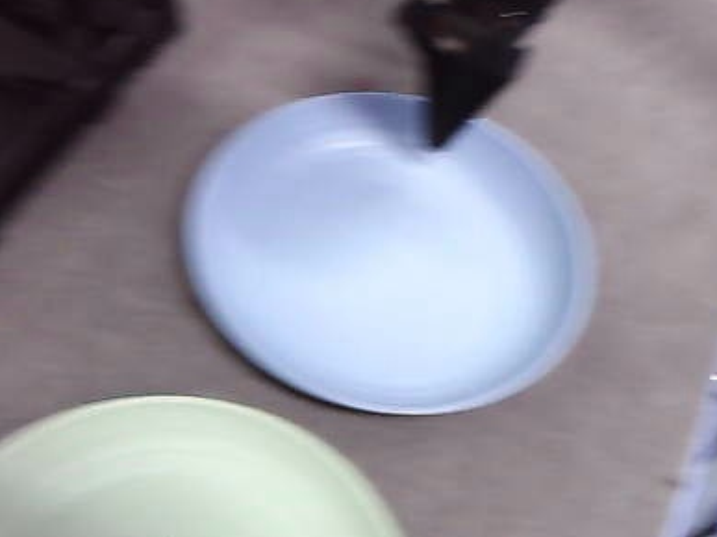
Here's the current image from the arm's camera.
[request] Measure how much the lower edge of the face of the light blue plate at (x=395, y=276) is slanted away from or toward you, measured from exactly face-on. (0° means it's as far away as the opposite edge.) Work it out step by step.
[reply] Normal (right, down, forward): (0.05, -0.58, -0.81)
Result: 35 degrees toward me
